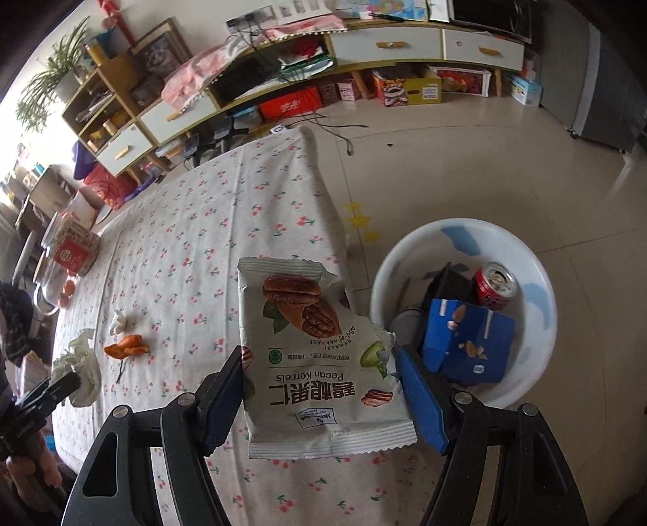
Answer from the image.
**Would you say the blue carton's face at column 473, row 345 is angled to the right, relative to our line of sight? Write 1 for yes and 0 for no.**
1

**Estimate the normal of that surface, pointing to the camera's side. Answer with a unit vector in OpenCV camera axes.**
(0.11, -0.19, -0.98)

